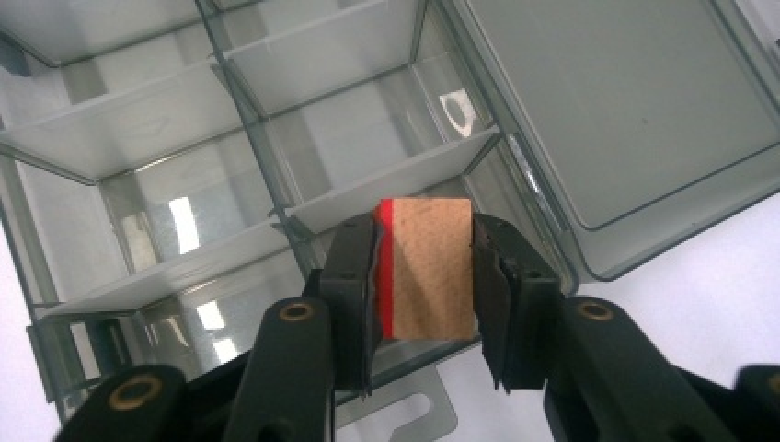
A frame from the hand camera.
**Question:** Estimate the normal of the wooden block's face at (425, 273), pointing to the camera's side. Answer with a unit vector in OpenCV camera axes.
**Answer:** x=0.01, y=0.00, z=-1.00

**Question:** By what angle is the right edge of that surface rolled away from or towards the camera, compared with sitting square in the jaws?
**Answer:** 0°

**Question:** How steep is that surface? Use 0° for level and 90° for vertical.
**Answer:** 9°

